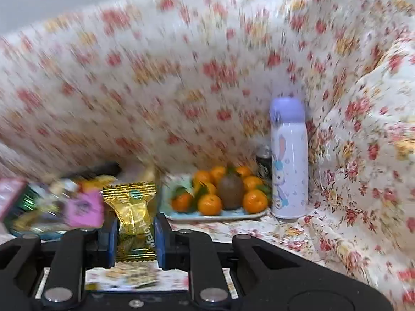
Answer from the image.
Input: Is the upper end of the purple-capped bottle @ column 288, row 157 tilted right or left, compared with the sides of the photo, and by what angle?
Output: Left by 1 degree.
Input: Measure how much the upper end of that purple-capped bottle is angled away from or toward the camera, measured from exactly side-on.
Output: Toward by 6 degrees.
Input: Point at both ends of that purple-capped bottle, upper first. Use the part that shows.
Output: column 284, row 96 and column 286, row 218
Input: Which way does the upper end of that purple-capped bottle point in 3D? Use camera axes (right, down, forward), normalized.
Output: [-0.05, -1.00, -0.08]
